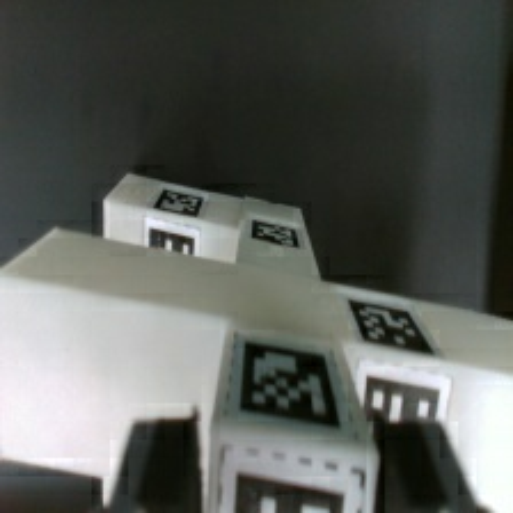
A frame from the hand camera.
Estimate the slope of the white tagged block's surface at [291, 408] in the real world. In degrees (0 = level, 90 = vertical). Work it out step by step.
Normal (right, down, forward): (0.09, -0.96, -0.27)
Up: (-0.01, 0.26, -0.97)
Result: 89°
